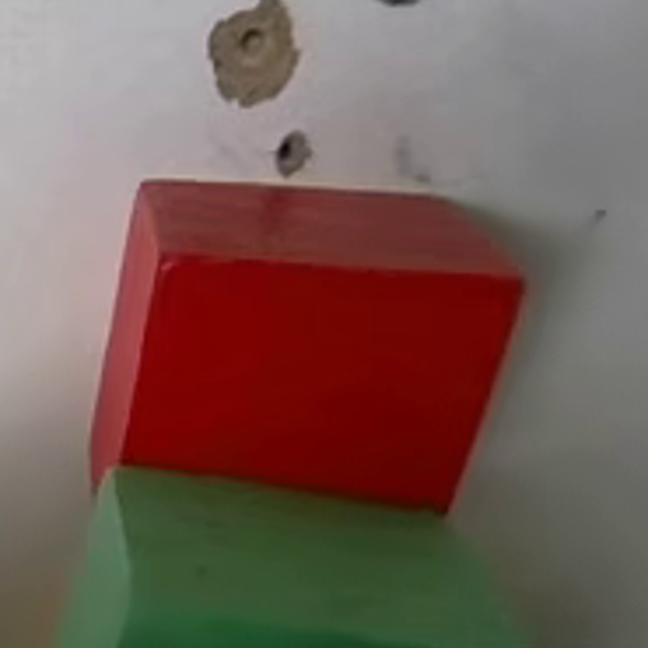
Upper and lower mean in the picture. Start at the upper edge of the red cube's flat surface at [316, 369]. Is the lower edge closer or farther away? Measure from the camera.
Farther away
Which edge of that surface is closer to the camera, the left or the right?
Left
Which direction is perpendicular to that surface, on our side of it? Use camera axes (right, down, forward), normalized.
[0.18, 0.25, -0.95]
